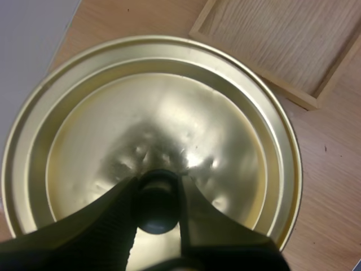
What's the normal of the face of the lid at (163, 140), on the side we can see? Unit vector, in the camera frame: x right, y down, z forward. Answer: (0.00, 0.09, -1.00)
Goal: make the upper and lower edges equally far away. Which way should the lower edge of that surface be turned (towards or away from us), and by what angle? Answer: turn it 6 degrees towards us
